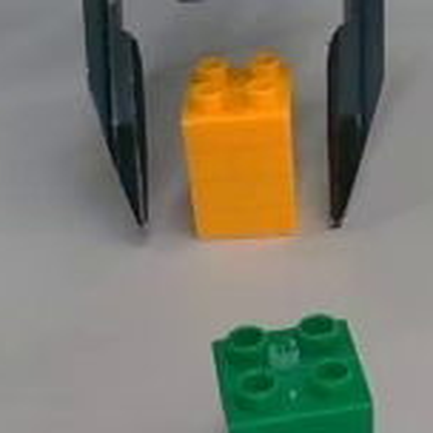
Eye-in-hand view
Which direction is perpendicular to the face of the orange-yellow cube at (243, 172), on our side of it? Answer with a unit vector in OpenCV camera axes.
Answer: x=-0.08, y=0.52, z=-0.85
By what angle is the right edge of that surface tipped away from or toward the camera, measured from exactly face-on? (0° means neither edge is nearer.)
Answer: Toward by 4°
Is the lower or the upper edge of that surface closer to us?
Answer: Upper
